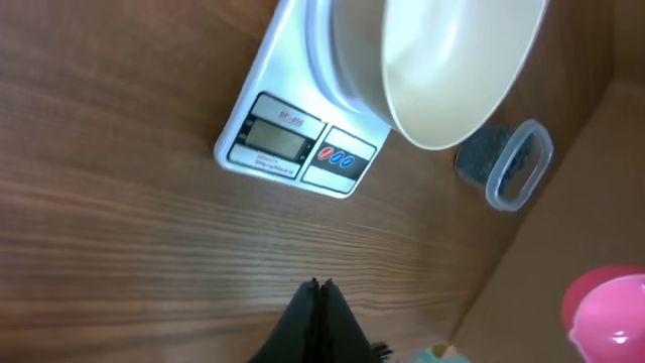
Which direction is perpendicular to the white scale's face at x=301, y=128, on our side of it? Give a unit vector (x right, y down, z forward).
(0.55, 0.50, -0.67)
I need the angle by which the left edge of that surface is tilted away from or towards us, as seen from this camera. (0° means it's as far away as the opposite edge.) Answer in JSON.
{"direction": "towards", "degrees": 33}
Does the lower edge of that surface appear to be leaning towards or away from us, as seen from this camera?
away
